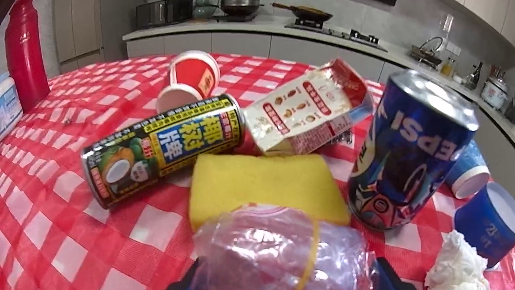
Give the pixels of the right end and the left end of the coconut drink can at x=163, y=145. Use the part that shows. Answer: x=241, y=110 and x=89, y=188
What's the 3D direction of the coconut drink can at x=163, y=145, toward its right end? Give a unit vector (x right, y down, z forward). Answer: [0.81, -0.38, 0.44]
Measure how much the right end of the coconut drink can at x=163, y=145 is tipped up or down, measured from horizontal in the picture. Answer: Up by 27°
